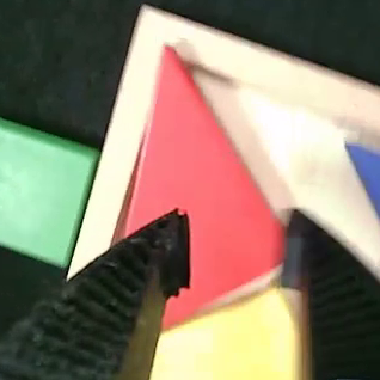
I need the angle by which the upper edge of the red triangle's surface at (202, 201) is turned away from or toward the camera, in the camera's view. 17 degrees toward
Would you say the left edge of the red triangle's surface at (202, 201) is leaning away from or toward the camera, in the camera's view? Away
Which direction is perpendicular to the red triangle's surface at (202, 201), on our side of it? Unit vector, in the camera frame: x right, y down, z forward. (-0.19, 0.26, -0.95)
